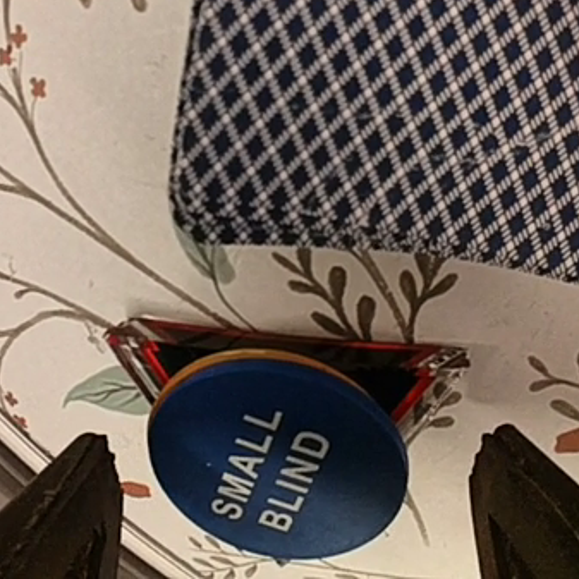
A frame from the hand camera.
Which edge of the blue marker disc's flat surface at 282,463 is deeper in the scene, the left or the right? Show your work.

Normal (right, down, forward): x=-0.11, y=0.42, z=-0.90
Result: the left edge

